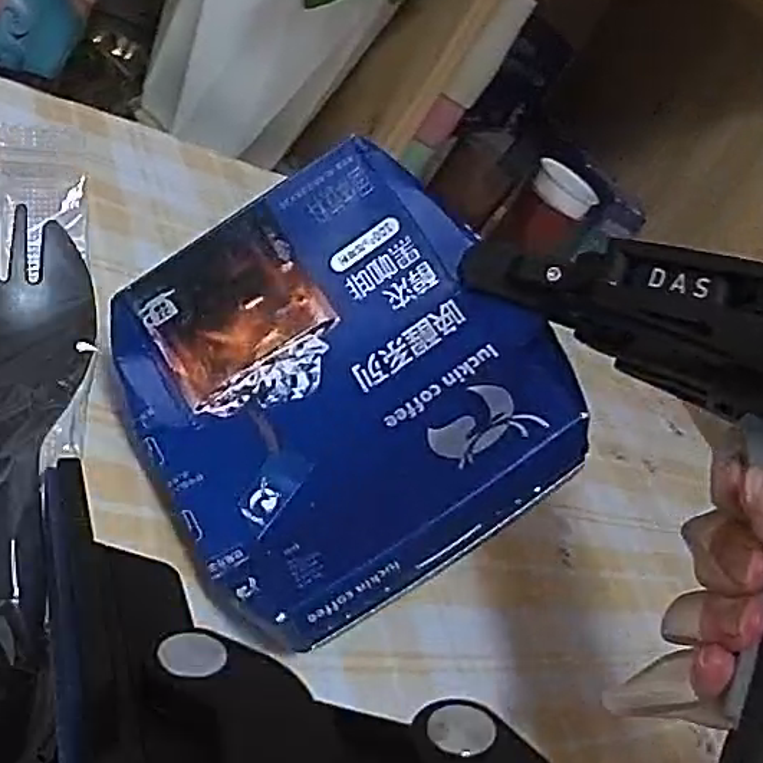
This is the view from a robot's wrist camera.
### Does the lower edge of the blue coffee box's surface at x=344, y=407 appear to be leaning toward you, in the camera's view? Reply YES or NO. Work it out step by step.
Normal (right, down, forward): (-0.17, -0.26, -0.95)
Result: YES

